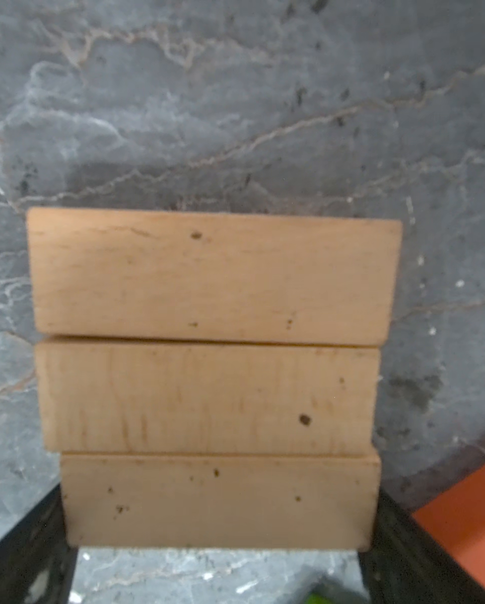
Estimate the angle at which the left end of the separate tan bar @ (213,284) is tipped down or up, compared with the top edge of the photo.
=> up by 4°
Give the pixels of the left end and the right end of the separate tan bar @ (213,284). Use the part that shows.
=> (25,270) and (395,297)
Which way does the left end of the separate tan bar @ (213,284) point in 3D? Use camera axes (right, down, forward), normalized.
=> [-1.00, -0.07, -0.07]
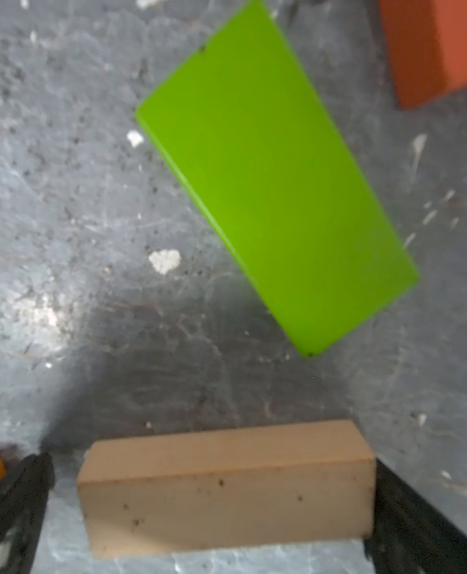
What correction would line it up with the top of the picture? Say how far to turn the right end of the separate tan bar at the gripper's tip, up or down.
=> turn it down by 5°
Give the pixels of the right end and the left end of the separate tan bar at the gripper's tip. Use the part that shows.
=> (380,477) and (74,505)
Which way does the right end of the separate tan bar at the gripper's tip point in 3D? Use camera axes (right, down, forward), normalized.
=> [0.99, -0.10, 0.06]
